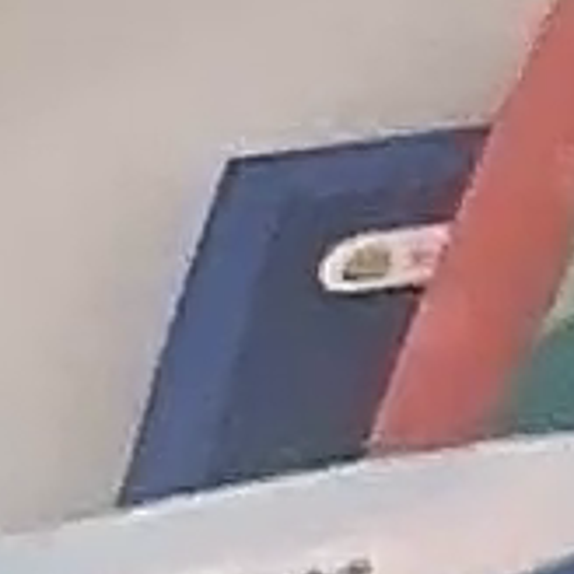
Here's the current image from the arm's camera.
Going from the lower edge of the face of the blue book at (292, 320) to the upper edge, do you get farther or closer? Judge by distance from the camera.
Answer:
Farther
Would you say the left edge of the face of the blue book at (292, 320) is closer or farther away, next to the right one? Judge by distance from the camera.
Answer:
Farther away
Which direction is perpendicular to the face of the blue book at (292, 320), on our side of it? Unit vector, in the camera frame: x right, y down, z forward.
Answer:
(-0.27, -0.72, -0.64)
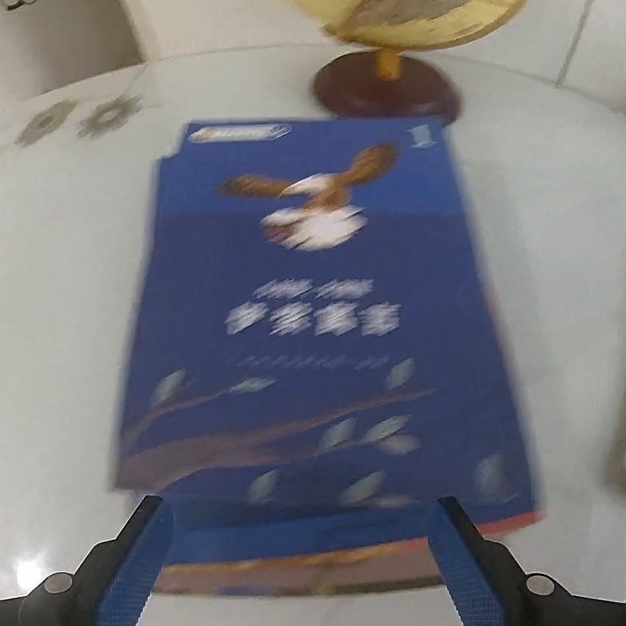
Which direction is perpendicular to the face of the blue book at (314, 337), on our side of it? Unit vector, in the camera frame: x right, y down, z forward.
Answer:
(-0.01, -0.46, -0.89)
